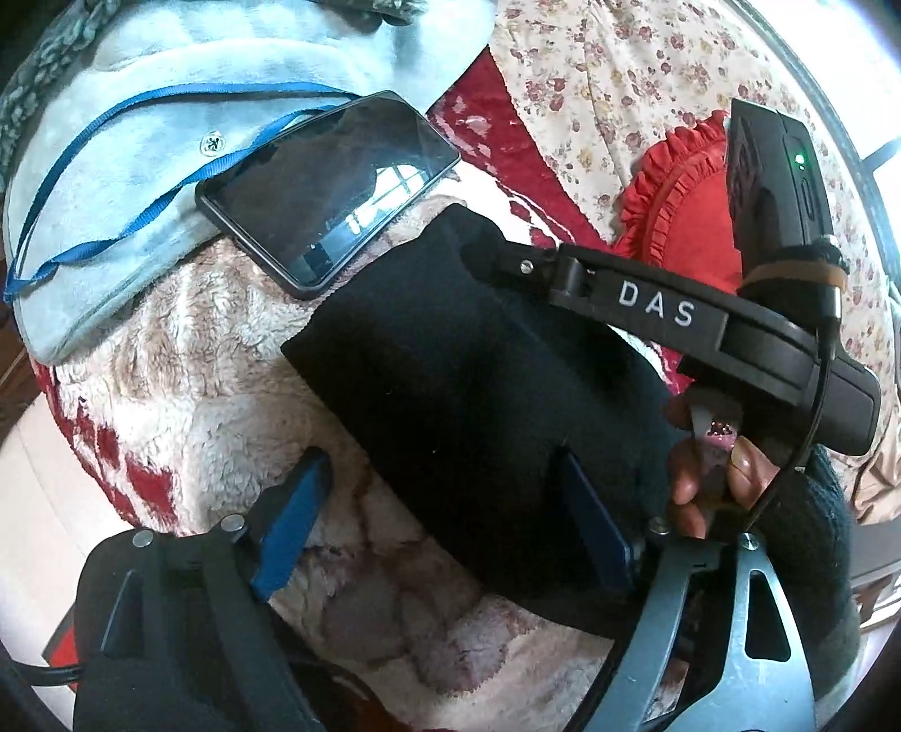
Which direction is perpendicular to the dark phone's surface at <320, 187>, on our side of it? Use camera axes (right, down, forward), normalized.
x=0.61, y=-0.22, z=-0.76
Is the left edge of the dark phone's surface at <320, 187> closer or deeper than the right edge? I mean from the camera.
closer
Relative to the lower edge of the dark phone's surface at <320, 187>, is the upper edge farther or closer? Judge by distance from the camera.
farther
